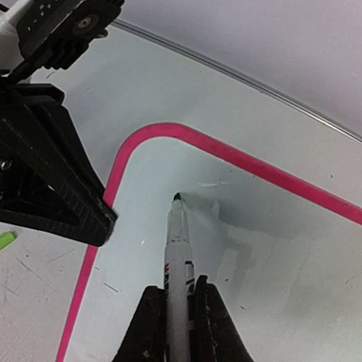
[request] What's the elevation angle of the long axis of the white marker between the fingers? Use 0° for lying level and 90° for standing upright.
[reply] 30 degrees
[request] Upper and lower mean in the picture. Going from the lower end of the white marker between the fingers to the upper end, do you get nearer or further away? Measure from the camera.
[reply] further away
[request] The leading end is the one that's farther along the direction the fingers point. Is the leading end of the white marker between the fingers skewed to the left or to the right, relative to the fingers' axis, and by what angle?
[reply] 0 degrees
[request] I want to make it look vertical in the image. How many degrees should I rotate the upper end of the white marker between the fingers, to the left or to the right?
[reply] 0 degrees
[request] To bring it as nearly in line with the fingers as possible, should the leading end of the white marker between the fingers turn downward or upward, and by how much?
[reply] turn it 7 degrees up
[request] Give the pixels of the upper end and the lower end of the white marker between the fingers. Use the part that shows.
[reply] (178, 194) and (180, 361)
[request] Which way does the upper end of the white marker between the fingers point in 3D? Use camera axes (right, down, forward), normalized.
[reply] [-0.01, -0.46, 0.89]
